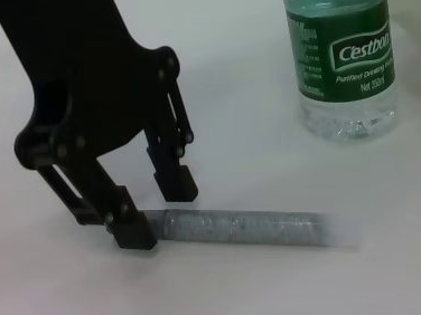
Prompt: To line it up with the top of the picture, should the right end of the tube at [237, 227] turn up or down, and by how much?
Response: turn it 1 degree up

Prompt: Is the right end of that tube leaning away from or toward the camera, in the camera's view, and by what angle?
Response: 18 degrees toward

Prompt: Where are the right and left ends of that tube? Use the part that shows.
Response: [330, 229] and [143, 226]

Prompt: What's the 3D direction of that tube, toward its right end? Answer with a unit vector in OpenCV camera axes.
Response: (0.94, -0.01, -0.35)

